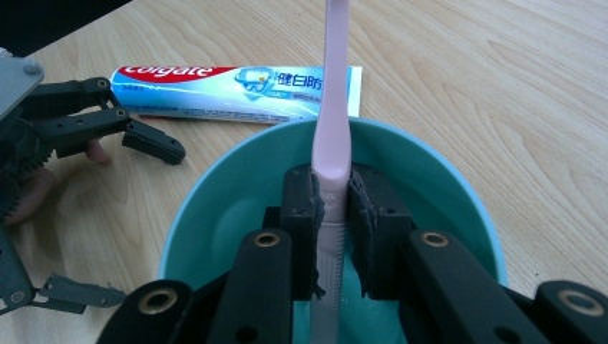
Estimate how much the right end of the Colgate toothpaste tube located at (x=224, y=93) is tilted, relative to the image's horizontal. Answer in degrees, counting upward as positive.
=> -2
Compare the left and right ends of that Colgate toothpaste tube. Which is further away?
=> the left end
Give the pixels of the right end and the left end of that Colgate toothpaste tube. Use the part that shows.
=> (x=321, y=96) and (x=112, y=90)
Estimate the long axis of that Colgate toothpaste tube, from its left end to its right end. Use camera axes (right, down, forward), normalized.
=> [0.99, 0.07, -0.15]
